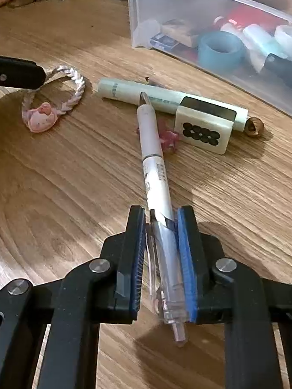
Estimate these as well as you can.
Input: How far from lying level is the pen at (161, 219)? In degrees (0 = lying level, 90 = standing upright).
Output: 3°
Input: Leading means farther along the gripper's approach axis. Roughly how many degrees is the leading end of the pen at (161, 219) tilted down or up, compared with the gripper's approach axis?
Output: Up by 34°
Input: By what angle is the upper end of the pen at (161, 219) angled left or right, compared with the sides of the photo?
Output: Left by 8°
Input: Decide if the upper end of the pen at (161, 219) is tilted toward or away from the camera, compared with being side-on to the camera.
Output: Away
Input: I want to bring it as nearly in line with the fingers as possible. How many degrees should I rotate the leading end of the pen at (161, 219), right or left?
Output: Turn it right by 8°
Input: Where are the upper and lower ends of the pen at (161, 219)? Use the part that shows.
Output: (143, 91) and (180, 344)
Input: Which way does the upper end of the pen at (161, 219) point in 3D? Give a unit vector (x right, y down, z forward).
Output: x=-0.09, y=-0.84, z=0.53
